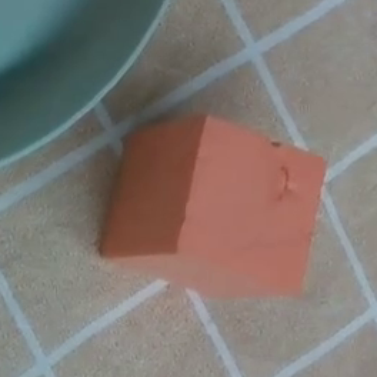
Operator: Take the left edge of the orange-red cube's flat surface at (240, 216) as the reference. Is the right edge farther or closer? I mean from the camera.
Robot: farther
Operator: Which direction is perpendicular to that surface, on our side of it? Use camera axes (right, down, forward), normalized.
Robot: (0.56, -0.09, -0.82)
